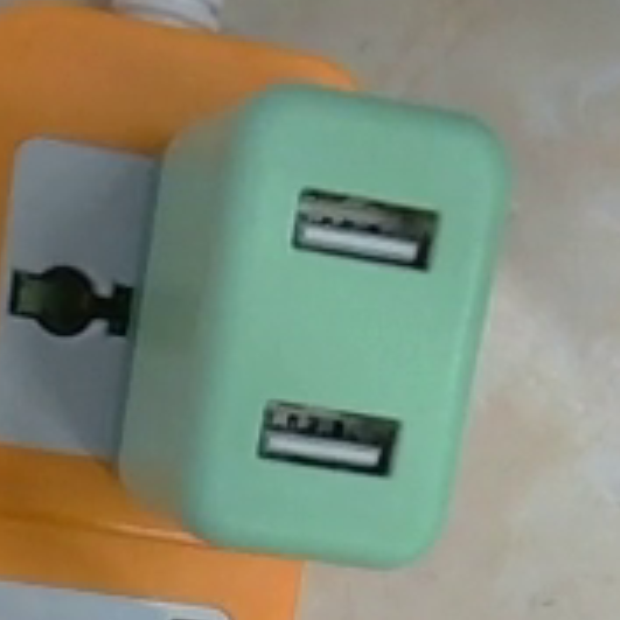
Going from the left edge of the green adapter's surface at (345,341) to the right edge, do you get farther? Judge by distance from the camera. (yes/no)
Yes
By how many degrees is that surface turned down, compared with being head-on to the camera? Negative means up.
1
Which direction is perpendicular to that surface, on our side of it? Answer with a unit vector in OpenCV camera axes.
[0.26, -0.01, -0.97]
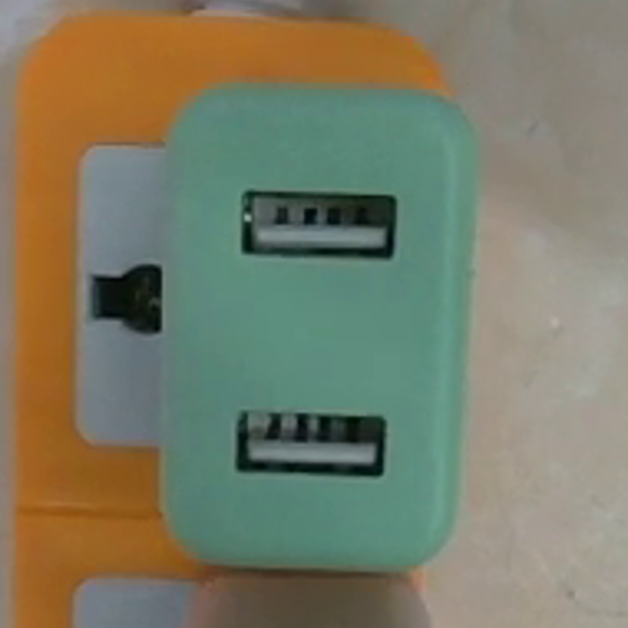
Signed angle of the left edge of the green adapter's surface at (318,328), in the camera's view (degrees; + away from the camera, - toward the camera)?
1
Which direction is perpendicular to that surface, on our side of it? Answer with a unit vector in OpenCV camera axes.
[-0.01, 0.06, -1.00]
